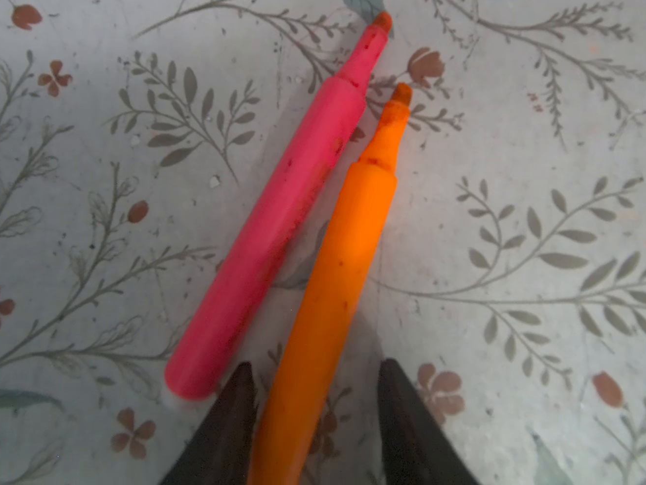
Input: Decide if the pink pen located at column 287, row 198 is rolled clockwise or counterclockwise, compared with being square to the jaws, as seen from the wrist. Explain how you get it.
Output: Ends: upper column 388, row 14; lower column 179, row 397
Axis, lower to upper (right, down, forward): x=0.50, y=-0.87, z=-0.04
Fingers: x=-0.03, y=-0.57, z=0.82
Result: clockwise
